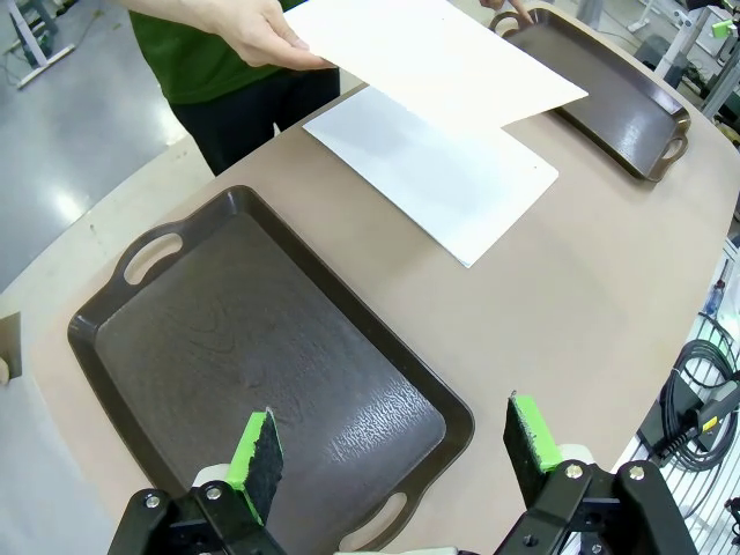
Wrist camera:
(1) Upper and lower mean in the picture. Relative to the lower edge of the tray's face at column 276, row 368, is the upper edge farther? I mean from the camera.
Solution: Yes
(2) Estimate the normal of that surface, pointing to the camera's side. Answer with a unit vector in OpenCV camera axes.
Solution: (0.04, -0.40, -0.92)
